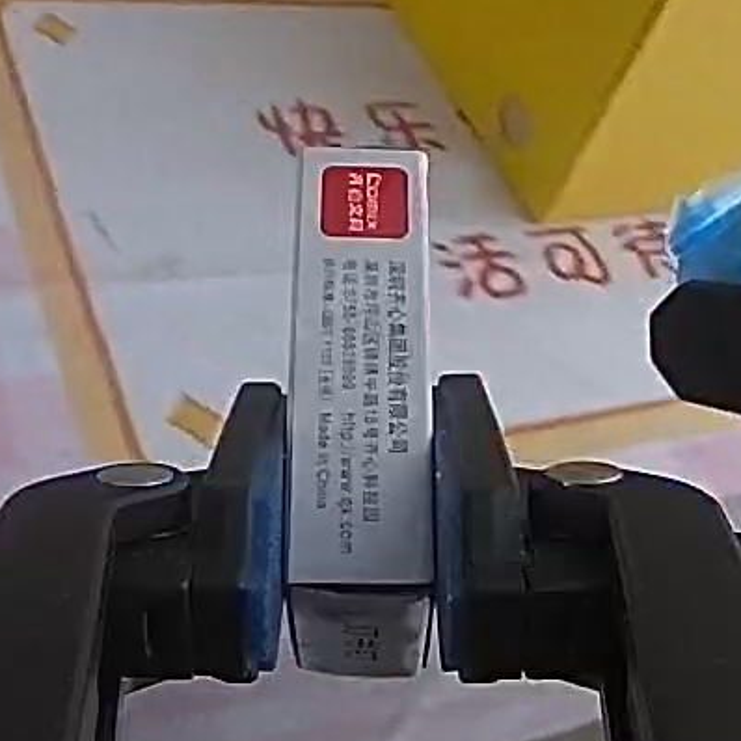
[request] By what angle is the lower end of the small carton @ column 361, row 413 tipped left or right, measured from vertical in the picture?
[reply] 3 deg left
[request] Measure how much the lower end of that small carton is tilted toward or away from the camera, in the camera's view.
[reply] 39 deg toward
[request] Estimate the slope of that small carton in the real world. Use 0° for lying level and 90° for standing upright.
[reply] 2 deg
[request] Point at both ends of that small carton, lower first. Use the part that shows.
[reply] column 347, row 674 and column 376, row 150
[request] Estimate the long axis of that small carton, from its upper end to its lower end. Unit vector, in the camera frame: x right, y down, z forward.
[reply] (-0.04, 0.77, -0.63)
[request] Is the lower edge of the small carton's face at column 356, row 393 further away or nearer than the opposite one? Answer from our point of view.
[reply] Nearer
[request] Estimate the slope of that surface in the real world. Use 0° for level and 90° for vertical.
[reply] 20 deg
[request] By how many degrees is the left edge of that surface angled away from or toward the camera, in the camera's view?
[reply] 2 deg away
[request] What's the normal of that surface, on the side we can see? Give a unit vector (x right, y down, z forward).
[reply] (-0.01, -0.64, -0.76)
